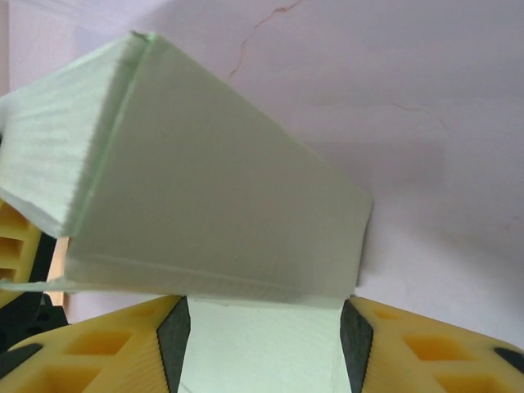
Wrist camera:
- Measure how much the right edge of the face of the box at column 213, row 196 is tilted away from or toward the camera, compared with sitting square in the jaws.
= 45° away
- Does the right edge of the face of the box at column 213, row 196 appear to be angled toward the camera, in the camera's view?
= no
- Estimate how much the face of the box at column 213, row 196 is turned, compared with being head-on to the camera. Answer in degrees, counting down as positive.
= 12
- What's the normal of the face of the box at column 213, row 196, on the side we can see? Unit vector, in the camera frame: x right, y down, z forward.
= (0.70, 0.16, -0.69)
